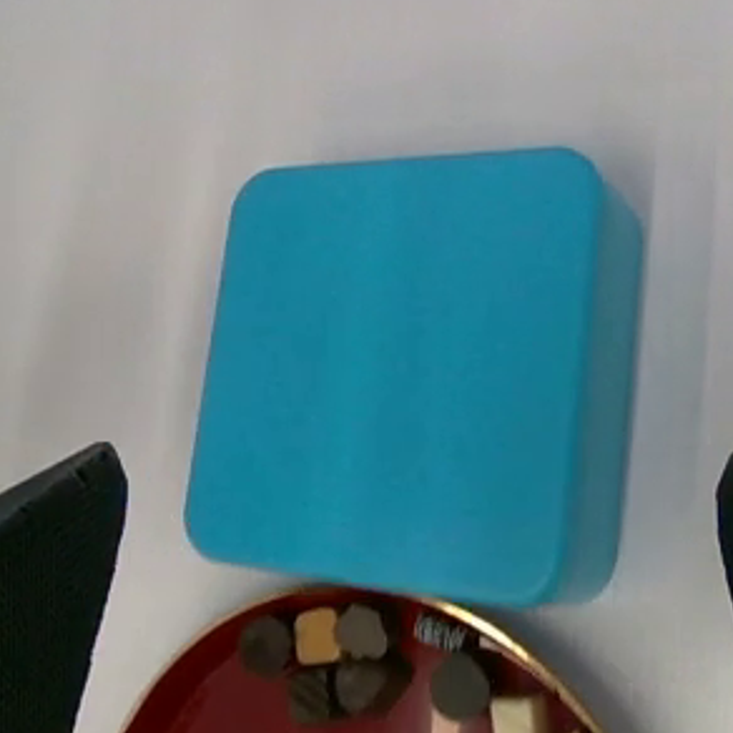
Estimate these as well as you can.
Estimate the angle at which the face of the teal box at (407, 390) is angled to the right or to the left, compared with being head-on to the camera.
left by 28°
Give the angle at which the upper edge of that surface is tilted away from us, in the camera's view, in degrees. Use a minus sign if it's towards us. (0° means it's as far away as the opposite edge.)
11
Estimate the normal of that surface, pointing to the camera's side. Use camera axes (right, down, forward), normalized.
x=-0.50, y=-0.20, z=-0.85
